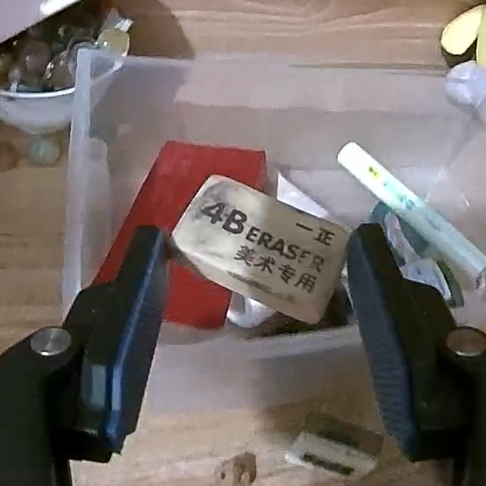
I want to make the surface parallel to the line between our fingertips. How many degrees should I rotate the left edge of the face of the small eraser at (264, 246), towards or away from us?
turn it away from us by 4 degrees
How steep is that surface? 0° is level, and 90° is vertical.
19 degrees
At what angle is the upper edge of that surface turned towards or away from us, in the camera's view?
away by 20 degrees
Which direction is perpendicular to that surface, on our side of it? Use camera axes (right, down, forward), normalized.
x=0.06, y=-0.35, z=-0.93
